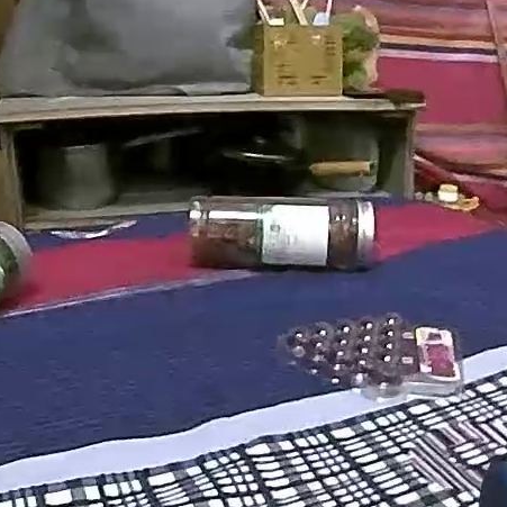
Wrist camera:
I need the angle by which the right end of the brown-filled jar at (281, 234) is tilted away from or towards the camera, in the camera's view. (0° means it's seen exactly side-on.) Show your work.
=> Ends: right (374, 232); left (188, 236)
Axis, left to right (right, down, forward): [1.00, -0.02, -0.09]
Result: 3° towards the camera.
